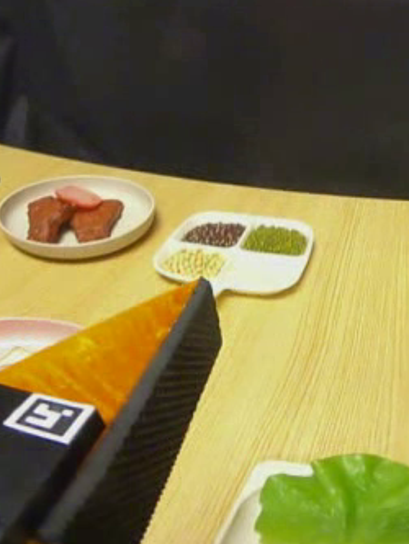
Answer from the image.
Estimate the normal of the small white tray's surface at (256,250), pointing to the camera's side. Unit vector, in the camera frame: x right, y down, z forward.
x=-0.10, y=-0.81, z=-0.58
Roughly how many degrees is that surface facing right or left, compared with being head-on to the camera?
6° left
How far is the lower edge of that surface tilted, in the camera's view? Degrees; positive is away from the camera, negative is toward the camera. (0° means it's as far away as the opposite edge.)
-56
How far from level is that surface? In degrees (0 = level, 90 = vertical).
1°
